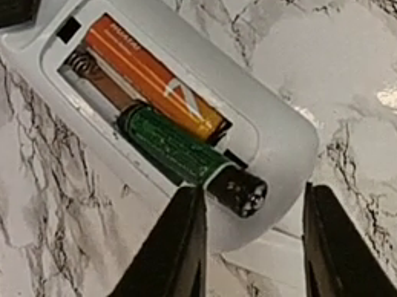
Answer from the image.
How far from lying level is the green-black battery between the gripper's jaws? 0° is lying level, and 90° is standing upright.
11°

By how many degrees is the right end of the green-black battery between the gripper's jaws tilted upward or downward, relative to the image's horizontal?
Downward by 32°

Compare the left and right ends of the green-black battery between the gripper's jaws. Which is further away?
The left end

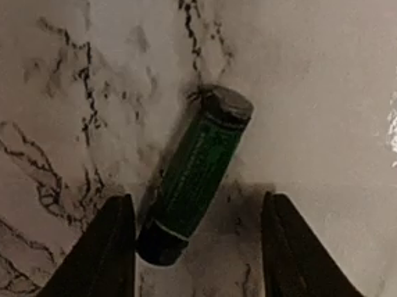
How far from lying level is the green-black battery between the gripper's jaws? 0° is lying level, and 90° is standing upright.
3°

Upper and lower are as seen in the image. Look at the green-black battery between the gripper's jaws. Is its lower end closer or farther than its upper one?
Farther

